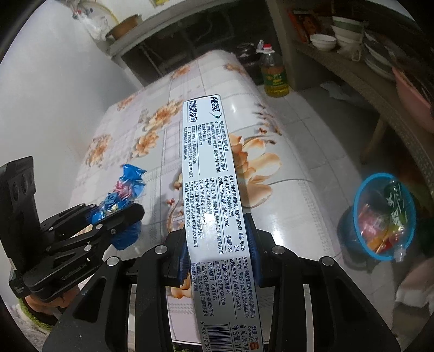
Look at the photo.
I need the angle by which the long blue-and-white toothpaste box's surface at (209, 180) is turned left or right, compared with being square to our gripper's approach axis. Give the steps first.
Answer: Normal (right, down, forward): x=-0.13, y=-0.45, z=-0.88
Fingers: x=0.03, y=-0.24, z=0.97
Result: Left by 8°.
